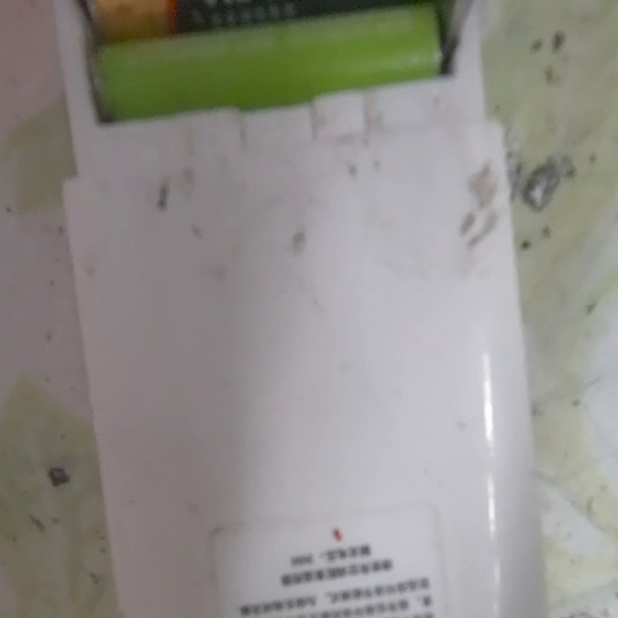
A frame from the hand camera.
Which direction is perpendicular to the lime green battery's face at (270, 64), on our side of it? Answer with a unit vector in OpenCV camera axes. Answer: x=-0.08, y=-0.22, z=-0.97
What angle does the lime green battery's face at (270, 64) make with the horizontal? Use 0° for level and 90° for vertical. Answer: 9°.
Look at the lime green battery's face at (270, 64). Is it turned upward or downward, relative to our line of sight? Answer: Up.
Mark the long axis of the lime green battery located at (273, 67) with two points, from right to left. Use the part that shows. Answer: (441, 53) and (98, 83)
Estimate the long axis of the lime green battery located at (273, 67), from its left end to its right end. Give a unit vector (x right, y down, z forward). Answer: x=0.99, y=-0.10, z=-0.06
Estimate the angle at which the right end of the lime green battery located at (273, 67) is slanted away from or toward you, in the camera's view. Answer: Toward by 4°.
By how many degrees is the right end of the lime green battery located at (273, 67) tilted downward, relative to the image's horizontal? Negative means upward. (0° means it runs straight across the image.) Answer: -5
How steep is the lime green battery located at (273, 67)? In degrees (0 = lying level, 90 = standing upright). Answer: 9°.
